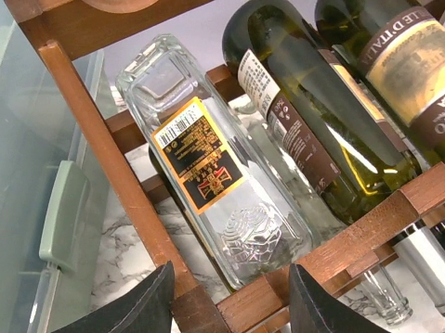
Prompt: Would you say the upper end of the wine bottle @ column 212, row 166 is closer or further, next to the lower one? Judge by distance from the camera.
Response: Further.

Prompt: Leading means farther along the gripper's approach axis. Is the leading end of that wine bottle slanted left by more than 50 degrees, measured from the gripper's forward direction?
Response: No.

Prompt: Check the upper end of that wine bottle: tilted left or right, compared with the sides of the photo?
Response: Left.

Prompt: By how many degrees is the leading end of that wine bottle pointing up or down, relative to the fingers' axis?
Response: 23 degrees up.

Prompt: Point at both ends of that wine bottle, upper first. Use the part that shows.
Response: column 142, row 45 and column 273, row 272

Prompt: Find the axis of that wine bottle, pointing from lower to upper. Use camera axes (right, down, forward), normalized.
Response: [-0.46, -0.78, 0.42]

